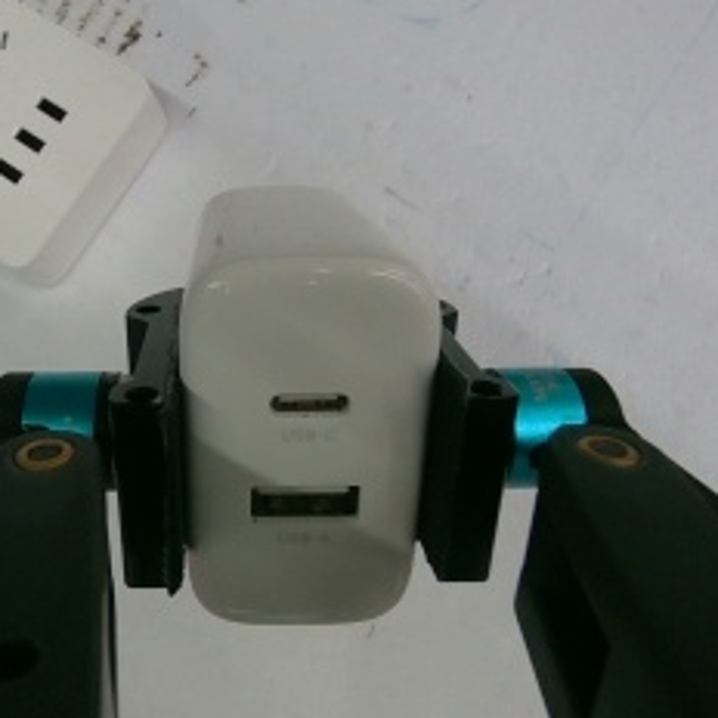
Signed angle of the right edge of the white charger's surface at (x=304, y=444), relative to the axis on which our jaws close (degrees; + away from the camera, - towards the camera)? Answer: 0
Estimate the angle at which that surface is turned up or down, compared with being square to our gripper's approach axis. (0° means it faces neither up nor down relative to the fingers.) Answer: 0 deg
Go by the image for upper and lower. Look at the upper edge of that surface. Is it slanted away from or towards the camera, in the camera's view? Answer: towards
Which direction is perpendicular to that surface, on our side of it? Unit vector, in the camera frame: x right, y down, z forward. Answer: [0.20, 0.33, -0.92]
